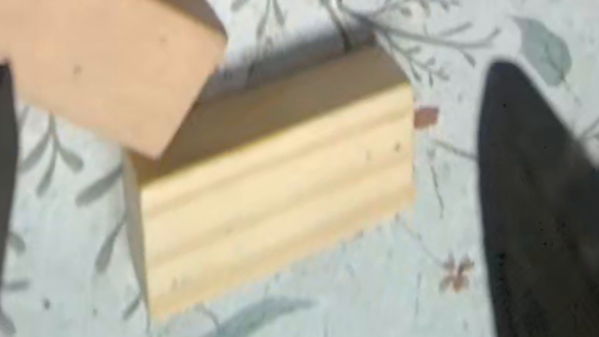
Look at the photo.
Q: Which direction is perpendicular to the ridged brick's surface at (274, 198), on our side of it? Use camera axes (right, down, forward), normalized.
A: (0.42, 0.58, -0.69)
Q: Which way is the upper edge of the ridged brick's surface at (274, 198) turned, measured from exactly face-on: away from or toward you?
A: toward me
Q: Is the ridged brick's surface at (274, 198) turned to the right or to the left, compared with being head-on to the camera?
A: to the right
